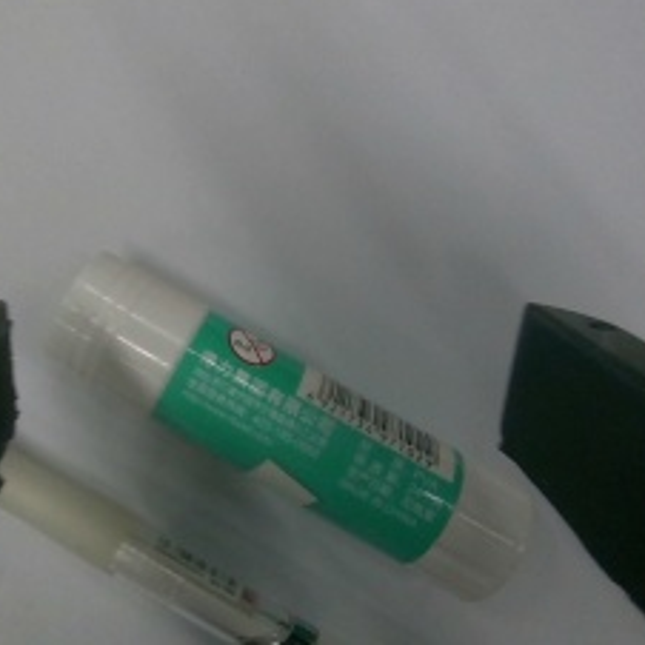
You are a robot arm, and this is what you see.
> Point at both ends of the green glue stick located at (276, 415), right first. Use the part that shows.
(520, 557) and (66, 293)
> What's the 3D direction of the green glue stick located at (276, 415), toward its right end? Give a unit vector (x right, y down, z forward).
(0.87, 0.49, 0.09)
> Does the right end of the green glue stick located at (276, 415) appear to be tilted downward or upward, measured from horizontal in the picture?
Down
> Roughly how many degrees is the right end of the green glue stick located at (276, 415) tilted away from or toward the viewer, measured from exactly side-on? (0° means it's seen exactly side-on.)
7 deg away
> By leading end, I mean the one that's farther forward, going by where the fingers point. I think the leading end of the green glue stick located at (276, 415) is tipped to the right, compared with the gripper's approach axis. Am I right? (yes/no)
No
